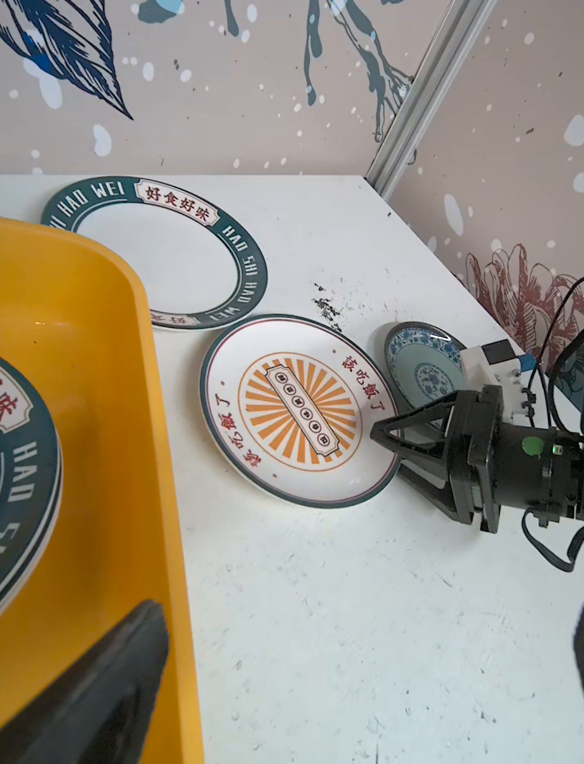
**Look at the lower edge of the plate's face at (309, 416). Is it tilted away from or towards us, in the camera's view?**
towards us

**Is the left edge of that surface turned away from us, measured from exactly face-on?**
no

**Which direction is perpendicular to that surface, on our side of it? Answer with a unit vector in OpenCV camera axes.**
x=0.36, y=-0.59, z=-0.73

